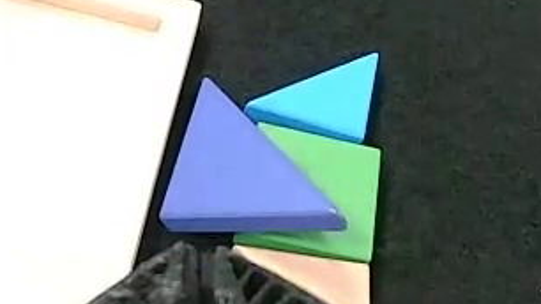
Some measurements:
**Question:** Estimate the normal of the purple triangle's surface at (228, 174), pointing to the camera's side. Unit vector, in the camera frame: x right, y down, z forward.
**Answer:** x=-0.02, y=-0.57, z=-0.82

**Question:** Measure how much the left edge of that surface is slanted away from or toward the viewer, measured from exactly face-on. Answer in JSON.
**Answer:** {"direction": "away", "degrees": 4}

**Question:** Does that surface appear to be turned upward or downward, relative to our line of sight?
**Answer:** up

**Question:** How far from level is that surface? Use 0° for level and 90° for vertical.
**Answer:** 13°

